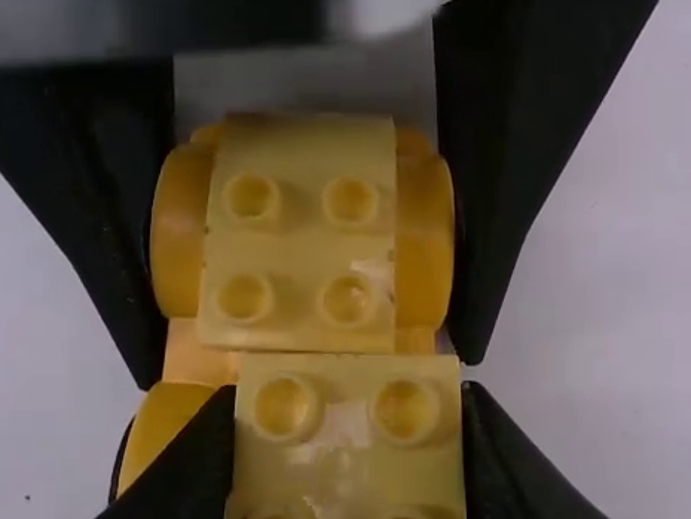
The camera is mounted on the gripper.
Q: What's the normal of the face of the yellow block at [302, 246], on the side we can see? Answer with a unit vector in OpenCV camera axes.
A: (0.01, -0.15, -0.99)
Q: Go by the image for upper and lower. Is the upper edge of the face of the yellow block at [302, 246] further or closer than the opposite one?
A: further
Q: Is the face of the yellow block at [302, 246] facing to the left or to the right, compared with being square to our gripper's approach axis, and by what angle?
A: right by 2°
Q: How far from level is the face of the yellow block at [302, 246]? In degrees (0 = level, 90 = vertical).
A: 3°
